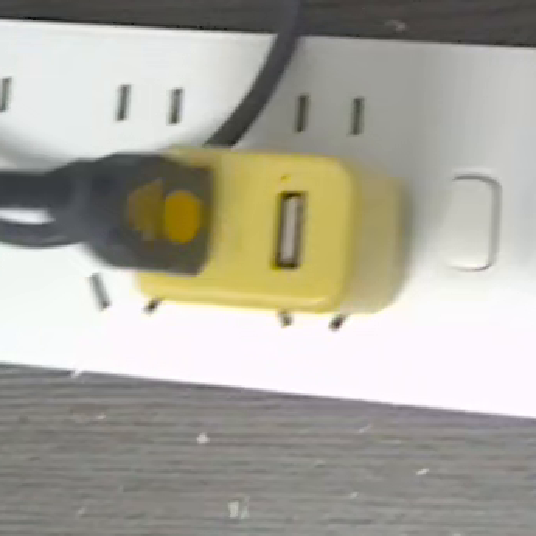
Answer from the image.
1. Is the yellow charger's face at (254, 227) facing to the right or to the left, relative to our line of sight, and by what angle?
13° left
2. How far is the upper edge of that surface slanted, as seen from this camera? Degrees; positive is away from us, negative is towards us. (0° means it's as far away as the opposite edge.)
3
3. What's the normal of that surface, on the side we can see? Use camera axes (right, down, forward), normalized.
x=-0.21, y=-0.02, z=-0.98
